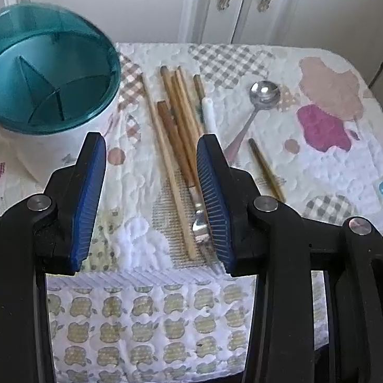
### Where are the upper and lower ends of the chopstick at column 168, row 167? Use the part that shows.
column 142, row 72 and column 194, row 260

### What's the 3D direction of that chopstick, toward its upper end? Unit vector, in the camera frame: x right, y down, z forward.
x=-0.27, y=-0.90, z=0.35

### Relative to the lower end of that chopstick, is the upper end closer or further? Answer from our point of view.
further

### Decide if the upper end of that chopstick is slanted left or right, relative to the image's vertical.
left

